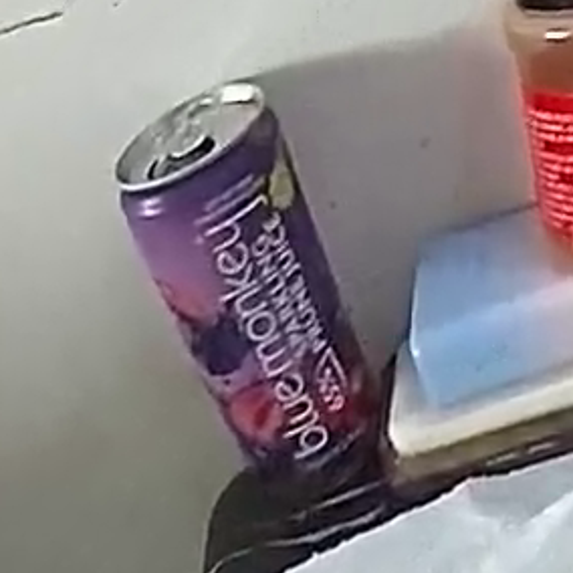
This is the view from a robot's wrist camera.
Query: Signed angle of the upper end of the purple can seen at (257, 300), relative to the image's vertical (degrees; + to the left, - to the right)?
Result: 22
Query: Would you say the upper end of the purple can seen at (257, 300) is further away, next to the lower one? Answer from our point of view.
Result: no
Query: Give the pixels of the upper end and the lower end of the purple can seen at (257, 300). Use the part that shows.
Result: (184, 100) and (344, 496)
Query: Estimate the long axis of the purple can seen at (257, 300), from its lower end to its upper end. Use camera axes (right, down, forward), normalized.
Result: (-0.37, -0.79, -0.48)
